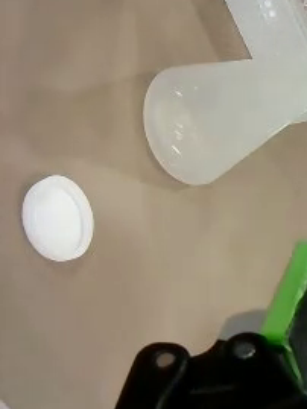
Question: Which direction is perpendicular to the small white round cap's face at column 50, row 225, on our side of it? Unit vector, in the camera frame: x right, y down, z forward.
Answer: x=0.72, y=-0.19, z=-0.67

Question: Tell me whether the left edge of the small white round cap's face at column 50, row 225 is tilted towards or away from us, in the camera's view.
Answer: towards

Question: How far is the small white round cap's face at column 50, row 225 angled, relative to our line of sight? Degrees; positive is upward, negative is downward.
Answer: 11

